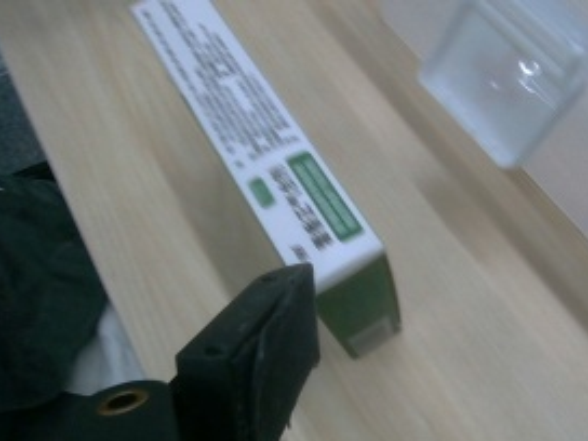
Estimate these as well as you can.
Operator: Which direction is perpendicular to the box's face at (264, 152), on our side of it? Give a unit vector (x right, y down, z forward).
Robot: (-0.23, -0.47, -0.85)
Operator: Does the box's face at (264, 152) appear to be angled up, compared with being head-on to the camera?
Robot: Yes
